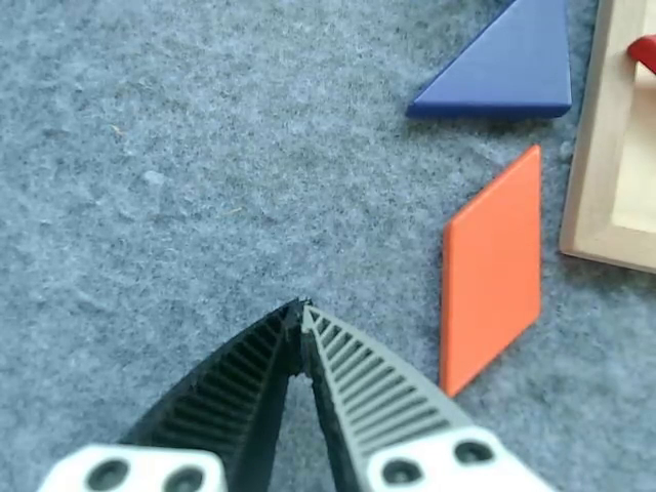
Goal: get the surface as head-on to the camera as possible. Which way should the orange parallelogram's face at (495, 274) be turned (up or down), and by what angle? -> turn it down by 1°
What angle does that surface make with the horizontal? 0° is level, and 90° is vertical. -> 2°
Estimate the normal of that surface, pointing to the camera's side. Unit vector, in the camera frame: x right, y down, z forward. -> (0.03, -0.07, -1.00)
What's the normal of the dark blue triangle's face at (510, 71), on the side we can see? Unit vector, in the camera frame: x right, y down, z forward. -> (0.02, -0.06, -1.00)
